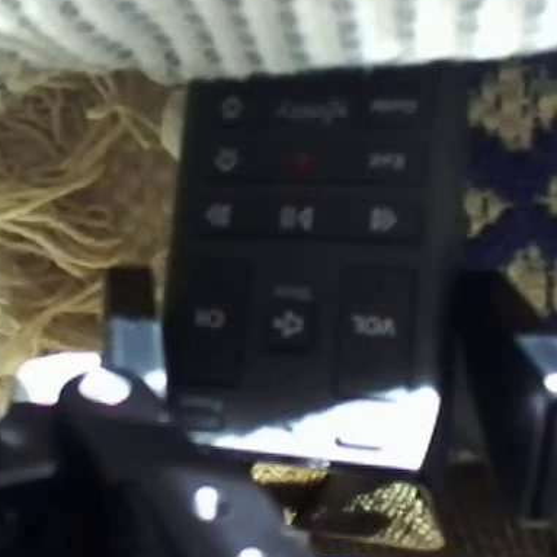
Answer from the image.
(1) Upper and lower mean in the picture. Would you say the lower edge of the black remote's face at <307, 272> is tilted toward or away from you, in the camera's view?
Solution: Toward
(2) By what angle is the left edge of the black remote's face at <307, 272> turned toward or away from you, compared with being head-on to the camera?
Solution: Away by 4°
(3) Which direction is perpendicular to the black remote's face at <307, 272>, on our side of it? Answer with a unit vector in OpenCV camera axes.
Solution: [-0.09, -0.16, -0.98]
